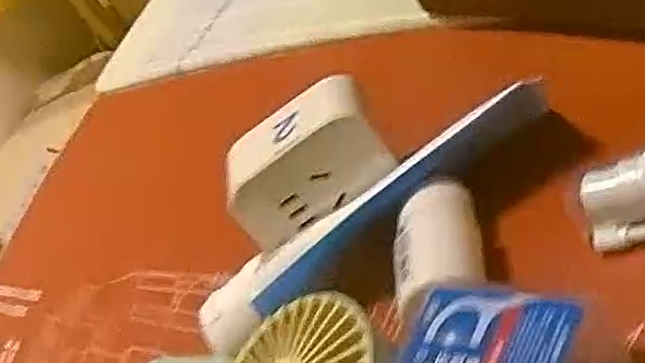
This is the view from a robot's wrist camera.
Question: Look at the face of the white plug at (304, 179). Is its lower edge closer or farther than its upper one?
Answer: Farther

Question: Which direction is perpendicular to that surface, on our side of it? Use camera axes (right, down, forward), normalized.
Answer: [0.09, 0.53, -0.84]

